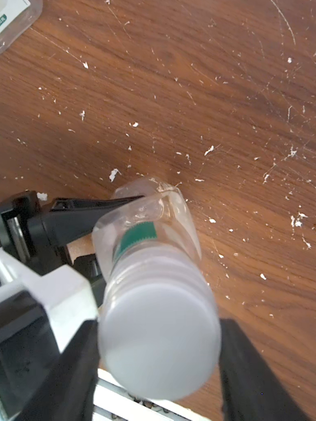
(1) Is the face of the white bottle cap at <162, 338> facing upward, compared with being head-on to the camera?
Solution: No
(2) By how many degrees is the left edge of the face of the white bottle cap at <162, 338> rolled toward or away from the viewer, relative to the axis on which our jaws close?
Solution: 1 degree away
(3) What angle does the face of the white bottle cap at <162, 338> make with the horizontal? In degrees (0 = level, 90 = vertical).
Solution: 5 degrees
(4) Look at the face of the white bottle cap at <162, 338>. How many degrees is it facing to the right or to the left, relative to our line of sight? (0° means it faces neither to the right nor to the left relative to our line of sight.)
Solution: 2 degrees right
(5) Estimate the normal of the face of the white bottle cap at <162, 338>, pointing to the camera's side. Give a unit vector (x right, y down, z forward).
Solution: (0.02, 0.21, -0.98)
